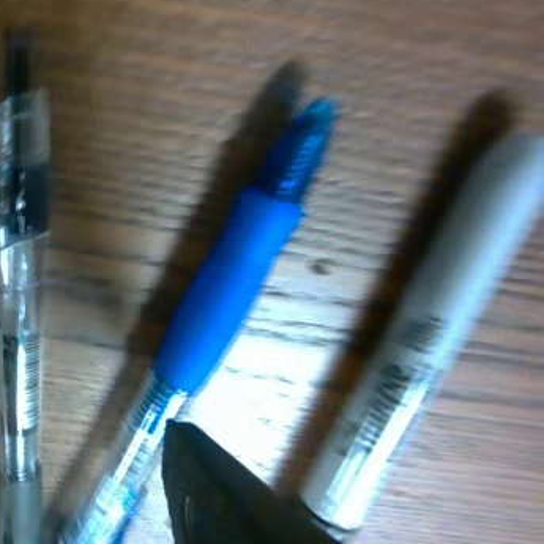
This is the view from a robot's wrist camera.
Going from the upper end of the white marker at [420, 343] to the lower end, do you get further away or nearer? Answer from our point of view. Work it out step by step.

Ends: lower [317, 523]; upper [538, 138]
Axis, upper to lower (right, down, forward): (-0.35, 0.90, 0.24)
Result: Further away.

